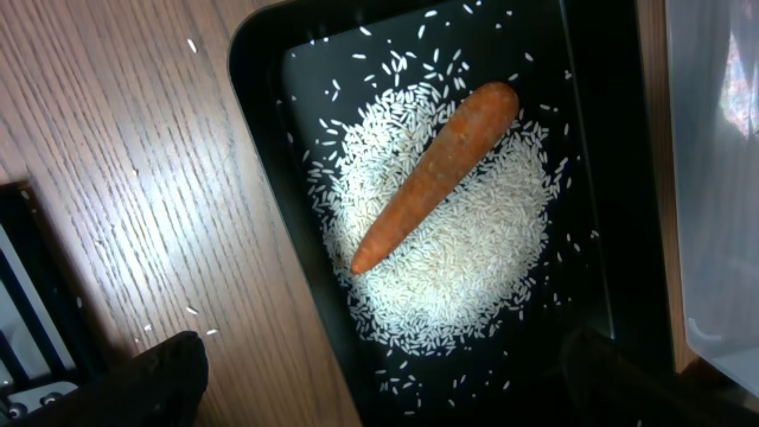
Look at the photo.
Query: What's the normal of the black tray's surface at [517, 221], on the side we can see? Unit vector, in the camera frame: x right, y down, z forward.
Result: x=0.10, y=0.24, z=-0.97
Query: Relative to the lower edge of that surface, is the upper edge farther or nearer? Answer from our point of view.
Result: Nearer
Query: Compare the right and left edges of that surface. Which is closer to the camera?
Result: Left
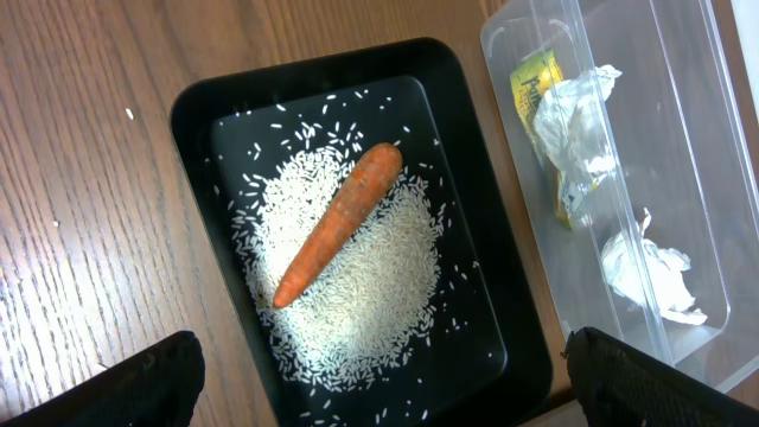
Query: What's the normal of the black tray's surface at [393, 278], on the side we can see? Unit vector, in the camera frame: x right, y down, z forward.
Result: x=0.33, y=-0.04, z=-0.94
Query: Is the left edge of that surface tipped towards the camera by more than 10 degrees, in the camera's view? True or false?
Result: True
